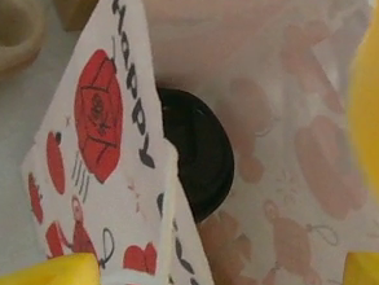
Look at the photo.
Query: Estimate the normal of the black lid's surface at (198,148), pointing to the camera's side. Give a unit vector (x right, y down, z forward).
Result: [0.54, -0.34, -0.77]
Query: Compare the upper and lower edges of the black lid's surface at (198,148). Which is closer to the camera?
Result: Lower
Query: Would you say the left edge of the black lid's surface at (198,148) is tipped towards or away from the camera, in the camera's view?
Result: Towards
